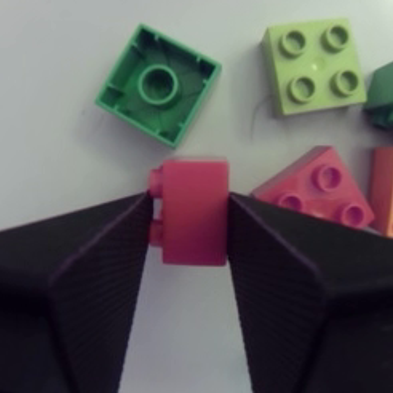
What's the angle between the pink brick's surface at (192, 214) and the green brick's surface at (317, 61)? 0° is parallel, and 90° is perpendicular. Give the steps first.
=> Normal (right, down, forward): x=0.02, y=0.13, z=-0.99
Other normal: x=-0.09, y=0.13, z=-0.99
Result: 6 degrees
